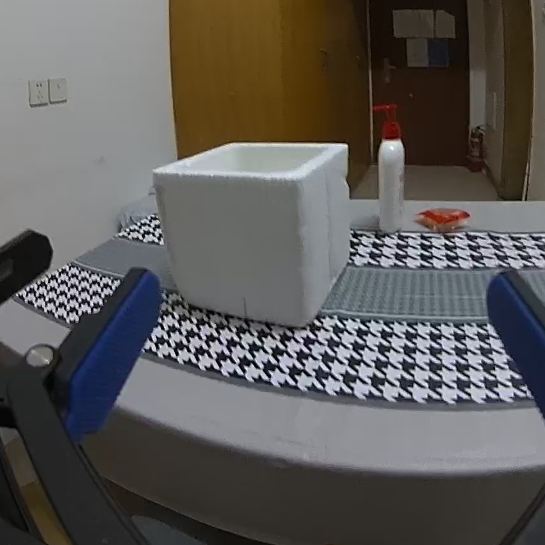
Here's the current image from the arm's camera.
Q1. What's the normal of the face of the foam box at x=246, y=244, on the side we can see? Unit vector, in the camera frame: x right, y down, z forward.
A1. x=-0.37, y=0.46, z=-0.81

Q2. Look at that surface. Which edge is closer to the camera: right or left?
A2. right

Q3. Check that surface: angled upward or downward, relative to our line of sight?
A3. down

